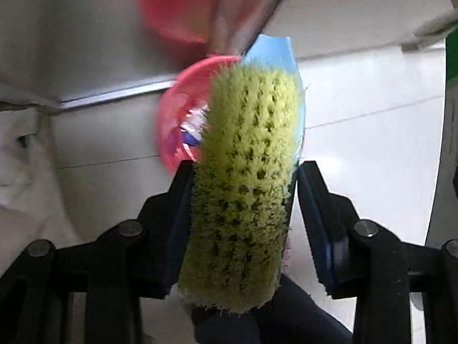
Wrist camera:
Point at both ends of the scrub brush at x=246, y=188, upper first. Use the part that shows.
x=263, y=63 and x=227, y=311
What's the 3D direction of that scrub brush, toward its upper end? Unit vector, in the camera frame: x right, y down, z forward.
x=0.15, y=-0.99, z=-0.01
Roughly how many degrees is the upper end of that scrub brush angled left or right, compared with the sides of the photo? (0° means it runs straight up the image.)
right by 8 degrees
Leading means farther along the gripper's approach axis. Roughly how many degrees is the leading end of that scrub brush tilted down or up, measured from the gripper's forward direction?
up by 59 degrees
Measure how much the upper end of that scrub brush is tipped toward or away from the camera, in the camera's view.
toward by 4 degrees
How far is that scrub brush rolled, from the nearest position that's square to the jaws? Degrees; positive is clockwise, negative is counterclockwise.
9
